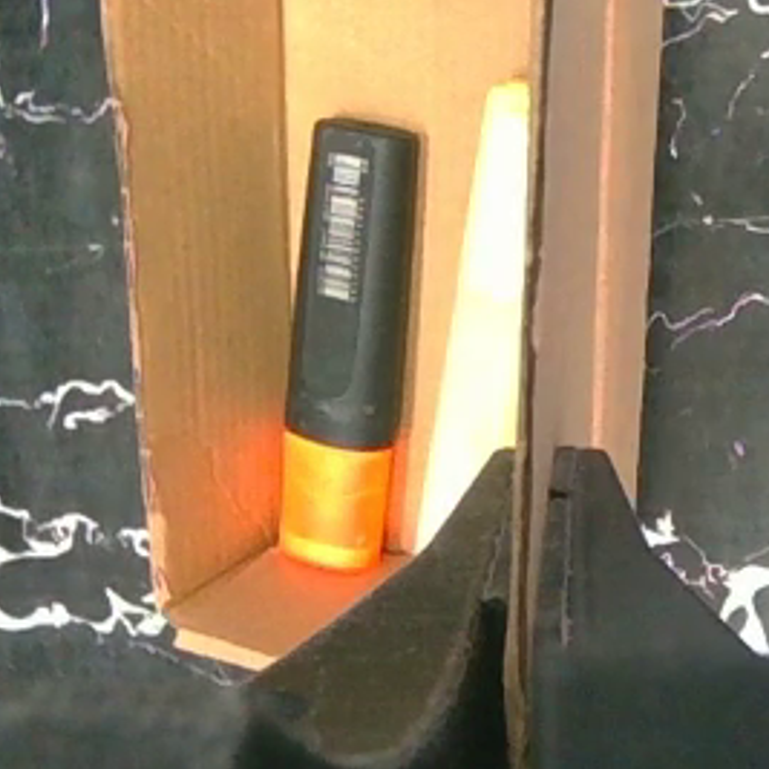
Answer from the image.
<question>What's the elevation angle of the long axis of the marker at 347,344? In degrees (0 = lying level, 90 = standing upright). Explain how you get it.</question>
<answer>Ends: upper 367,121; lower 327,570
Axis, lower to upper (right, down, forward): [0.09, -0.96, -0.27]
Up: [-0.36, 0.18, -0.91]
Result: 2°</answer>
